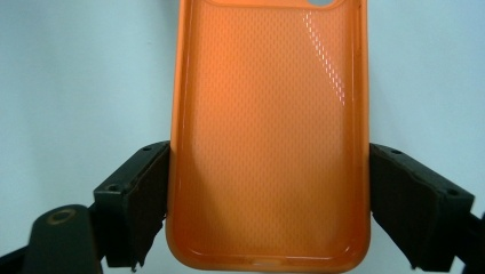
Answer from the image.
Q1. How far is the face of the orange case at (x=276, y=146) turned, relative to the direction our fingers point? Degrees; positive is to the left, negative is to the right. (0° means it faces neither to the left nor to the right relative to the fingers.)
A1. 1

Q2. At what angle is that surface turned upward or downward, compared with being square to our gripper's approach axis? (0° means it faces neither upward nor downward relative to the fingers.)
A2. upward by 23 deg

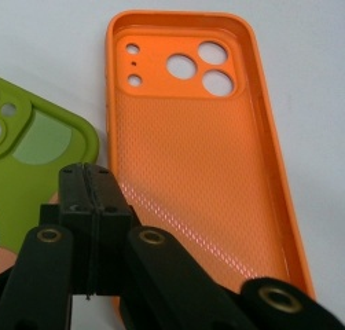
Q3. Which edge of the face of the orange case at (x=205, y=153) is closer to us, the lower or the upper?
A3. the lower edge

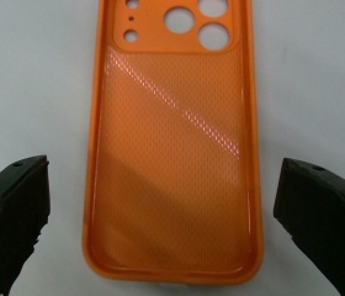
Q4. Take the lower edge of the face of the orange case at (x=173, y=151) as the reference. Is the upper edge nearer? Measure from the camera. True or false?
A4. false

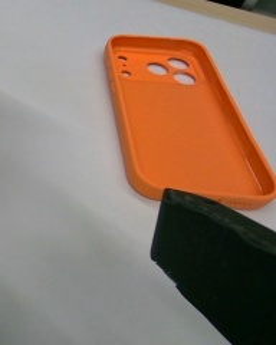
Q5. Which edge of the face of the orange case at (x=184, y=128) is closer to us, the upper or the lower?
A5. the lower edge

